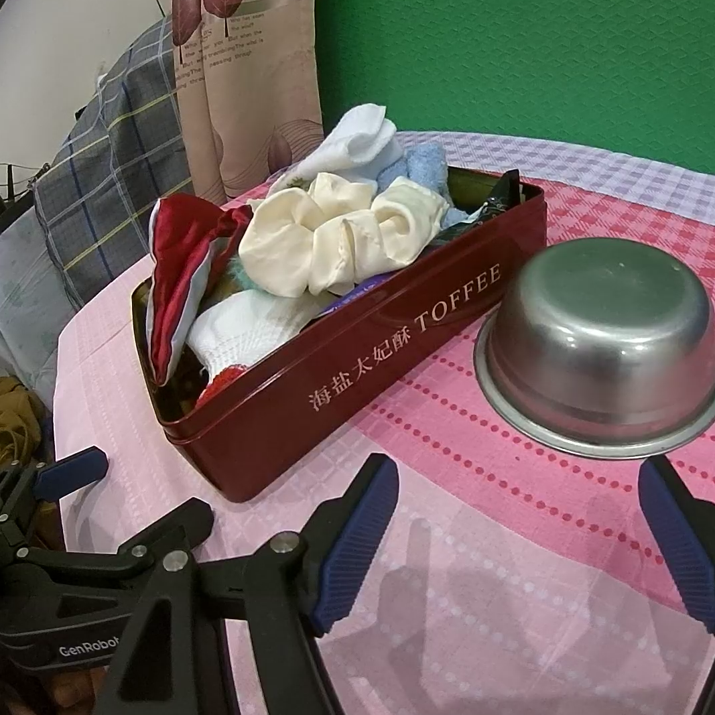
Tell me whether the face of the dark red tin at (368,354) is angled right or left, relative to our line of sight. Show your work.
Normal (right, down, forward): [0.54, 0.40, -0.74]
Result: right
